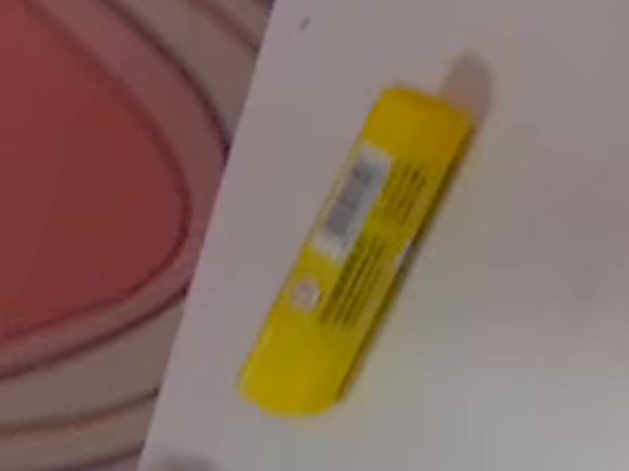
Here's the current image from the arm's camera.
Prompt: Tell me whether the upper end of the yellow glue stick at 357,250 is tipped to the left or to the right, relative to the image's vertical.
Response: right

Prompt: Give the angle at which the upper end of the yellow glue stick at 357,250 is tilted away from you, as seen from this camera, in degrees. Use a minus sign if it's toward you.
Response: -16

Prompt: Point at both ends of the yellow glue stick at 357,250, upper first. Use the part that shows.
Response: 433,96 and 275,413

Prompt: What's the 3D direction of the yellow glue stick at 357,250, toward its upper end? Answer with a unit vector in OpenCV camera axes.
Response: x=0.37, y=-0.89, z=-0.27

